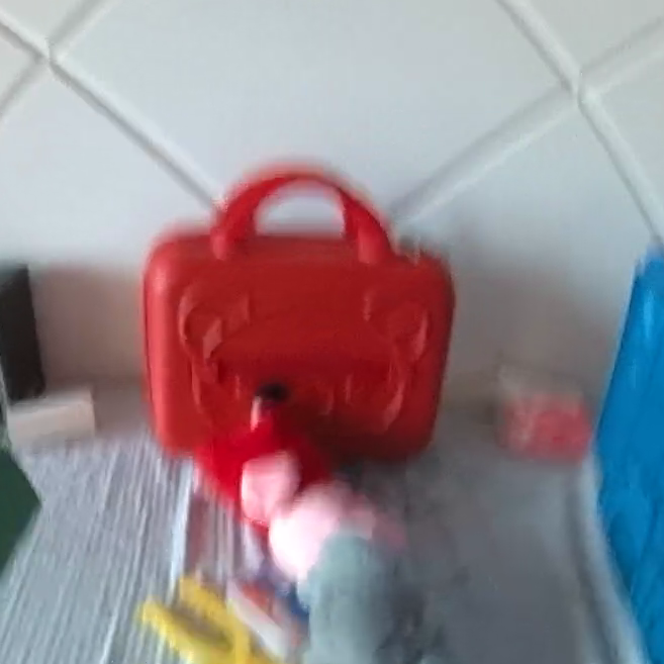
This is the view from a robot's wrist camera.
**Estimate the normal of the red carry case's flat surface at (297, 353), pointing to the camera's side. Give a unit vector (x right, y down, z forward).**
x=0.13, y=0.33, z=-0.94

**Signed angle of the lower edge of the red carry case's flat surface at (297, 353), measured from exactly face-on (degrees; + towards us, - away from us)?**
-21

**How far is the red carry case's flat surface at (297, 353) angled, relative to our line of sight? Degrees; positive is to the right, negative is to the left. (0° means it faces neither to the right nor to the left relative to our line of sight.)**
5

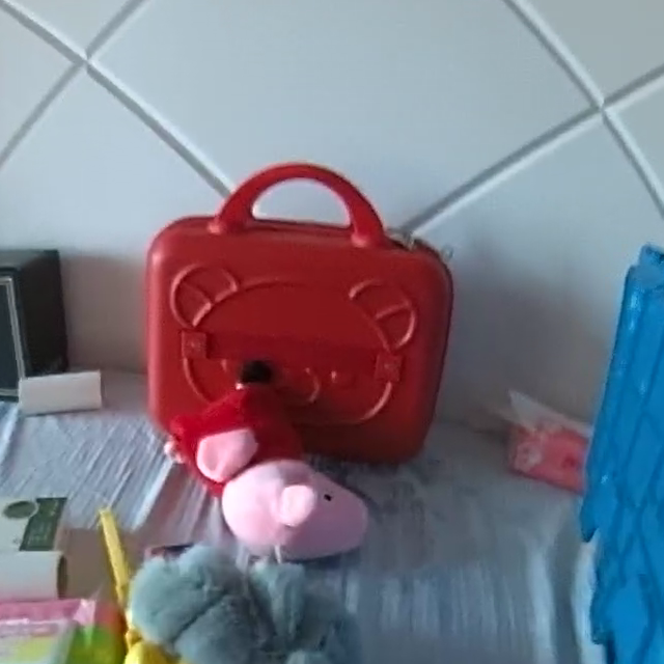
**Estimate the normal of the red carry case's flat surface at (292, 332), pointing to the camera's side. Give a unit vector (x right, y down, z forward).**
x=-0.03, y=0.25, z=-0.97

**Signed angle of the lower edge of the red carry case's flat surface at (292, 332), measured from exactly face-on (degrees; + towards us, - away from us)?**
-14

